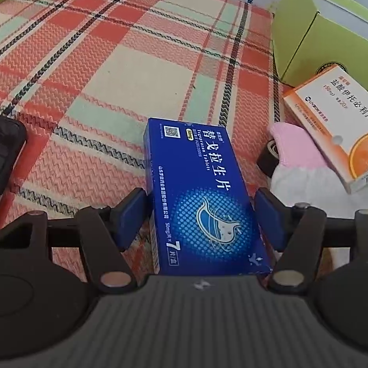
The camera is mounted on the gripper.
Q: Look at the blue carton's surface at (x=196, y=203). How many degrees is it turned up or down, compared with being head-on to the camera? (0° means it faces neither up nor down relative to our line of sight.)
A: Up by 35 degrees.
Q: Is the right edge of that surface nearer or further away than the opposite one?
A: Further away.
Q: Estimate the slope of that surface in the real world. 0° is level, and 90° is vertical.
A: 9 degrees.
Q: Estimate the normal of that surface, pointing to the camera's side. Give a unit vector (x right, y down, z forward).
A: x=0.17, y=-0.62, z=-0.77
